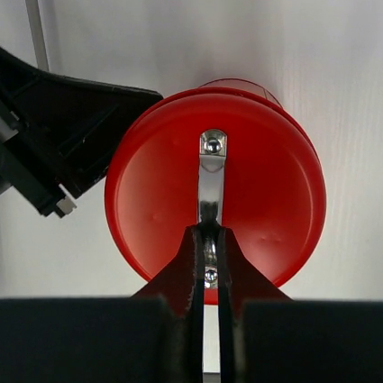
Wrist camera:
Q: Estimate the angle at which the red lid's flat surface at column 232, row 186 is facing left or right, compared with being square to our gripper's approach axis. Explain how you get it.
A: Normal (right, down, forward): x=-0.12, y=0.31, z=-0.94
Fingers: x=0.04, y=-0.77, z=0.64
Result: 4° left
